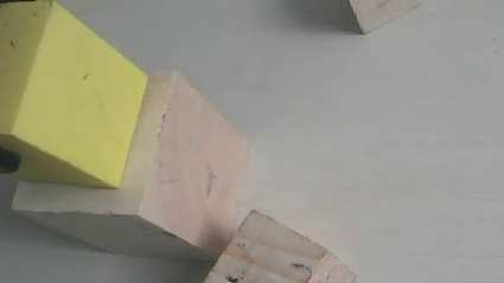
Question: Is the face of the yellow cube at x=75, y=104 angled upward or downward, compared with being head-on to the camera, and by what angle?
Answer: 3° up.

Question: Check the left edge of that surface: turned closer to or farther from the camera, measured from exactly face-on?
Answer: Closer.

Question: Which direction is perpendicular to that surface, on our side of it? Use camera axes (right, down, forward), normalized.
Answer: (0.86, 0.00, -0.51)

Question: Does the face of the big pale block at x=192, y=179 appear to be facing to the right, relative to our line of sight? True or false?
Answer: True.

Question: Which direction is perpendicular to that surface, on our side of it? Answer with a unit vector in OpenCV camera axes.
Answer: (0.87, -0.01, -0.49)

